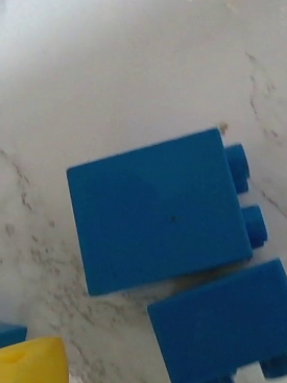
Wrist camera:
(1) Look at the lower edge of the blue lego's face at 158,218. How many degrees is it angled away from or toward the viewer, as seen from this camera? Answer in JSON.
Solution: {"direction": "toward", "degrees": 9}
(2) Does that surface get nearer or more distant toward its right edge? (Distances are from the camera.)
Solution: Nearer.
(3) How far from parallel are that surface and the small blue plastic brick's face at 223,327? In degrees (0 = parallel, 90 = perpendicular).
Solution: 2°.
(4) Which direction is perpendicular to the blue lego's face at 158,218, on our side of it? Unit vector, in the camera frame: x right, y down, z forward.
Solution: [-0.24, -0.21, -0.95]
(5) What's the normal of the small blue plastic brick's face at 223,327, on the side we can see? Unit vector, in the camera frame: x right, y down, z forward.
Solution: [-0.21, -0.18, -0.96]
